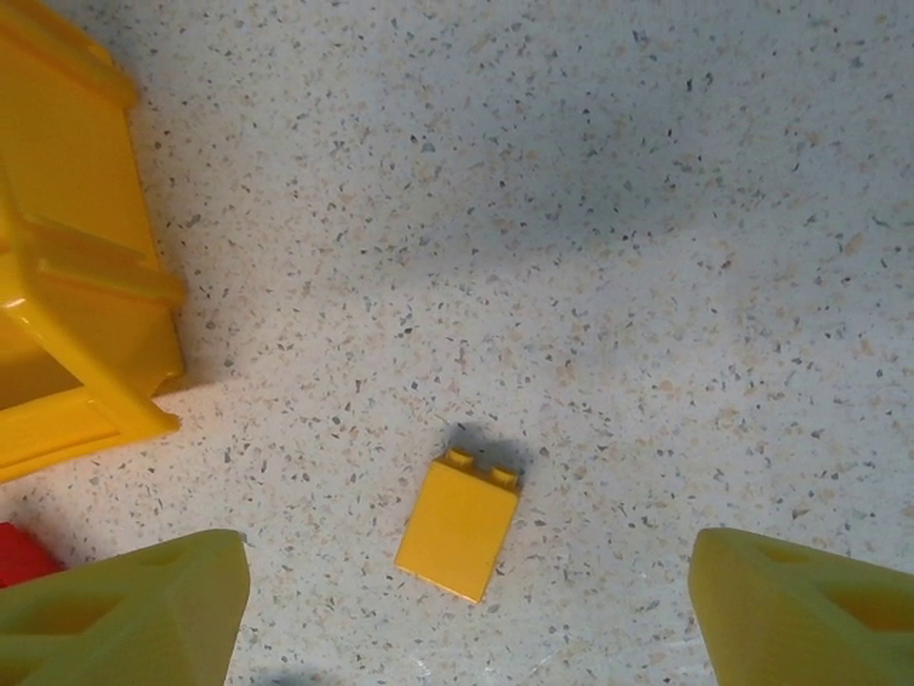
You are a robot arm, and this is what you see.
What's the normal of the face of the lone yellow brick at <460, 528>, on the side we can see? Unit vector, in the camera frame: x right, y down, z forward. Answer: [-0.19, -0.06, -0.98]
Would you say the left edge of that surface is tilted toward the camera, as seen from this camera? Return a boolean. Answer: false
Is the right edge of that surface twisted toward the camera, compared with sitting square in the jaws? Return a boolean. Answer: true
